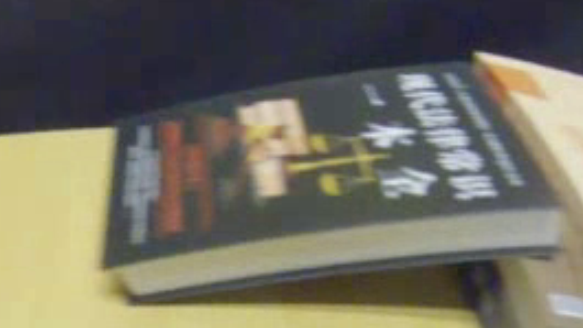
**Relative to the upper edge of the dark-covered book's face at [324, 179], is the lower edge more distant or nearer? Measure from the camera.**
Nearer.

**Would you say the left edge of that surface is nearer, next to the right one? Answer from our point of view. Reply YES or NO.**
NO

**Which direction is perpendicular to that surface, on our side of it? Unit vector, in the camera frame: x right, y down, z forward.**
(-0.27, -0.74, -0.62)

